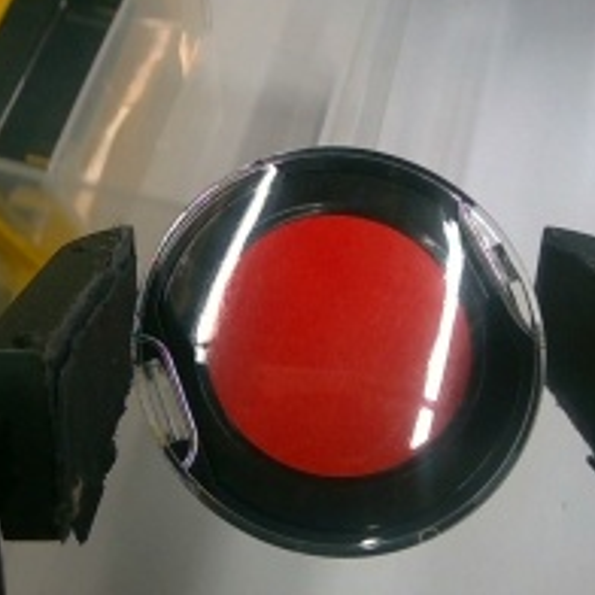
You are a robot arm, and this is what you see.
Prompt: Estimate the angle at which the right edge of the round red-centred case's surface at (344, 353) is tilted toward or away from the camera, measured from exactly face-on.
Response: away by 4 deg

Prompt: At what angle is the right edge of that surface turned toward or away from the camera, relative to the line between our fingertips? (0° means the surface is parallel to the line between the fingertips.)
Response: toward by 1 deg

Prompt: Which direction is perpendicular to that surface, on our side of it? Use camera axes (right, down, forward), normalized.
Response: x=0.00, y=-0.11, z=-0.99

